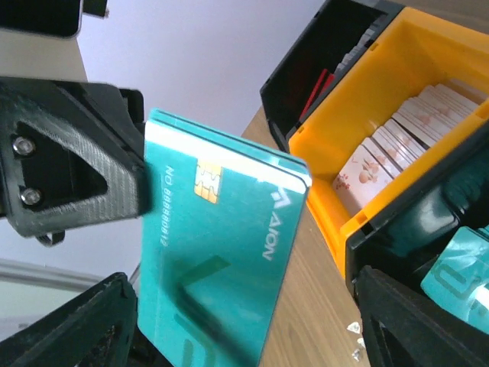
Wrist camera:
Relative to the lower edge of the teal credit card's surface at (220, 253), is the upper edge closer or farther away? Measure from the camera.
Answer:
closer
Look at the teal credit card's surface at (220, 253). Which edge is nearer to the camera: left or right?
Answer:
the right edge
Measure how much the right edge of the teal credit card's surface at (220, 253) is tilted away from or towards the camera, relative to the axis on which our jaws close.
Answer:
towards the camera by 29°
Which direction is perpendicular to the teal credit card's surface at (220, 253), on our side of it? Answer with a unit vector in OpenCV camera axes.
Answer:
[-0.50, 0.27, -0.83]
